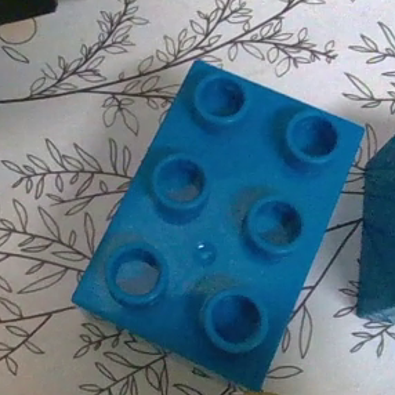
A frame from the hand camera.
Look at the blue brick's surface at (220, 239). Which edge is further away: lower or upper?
upper
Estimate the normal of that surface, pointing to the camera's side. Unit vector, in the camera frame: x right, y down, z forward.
[0.10, -0.33, -0.94]
